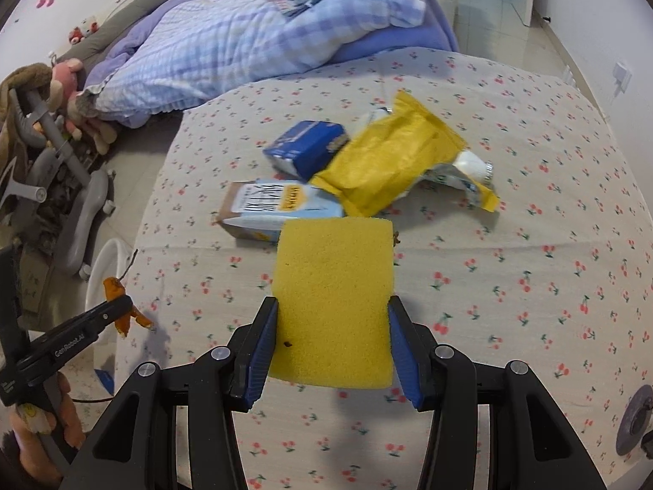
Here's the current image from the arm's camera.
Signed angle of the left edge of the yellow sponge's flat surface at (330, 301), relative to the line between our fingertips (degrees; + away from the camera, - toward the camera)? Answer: 6
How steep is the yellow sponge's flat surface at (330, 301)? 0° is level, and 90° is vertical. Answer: 7 deg.
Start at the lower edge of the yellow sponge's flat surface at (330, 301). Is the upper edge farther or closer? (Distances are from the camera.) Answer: Farther.
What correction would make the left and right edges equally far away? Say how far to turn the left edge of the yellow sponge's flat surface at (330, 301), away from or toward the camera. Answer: Turn it 7 deg toward the camera.
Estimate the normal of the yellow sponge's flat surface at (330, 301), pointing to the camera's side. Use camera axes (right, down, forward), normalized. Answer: [-0.13, -0.41, -0.90]
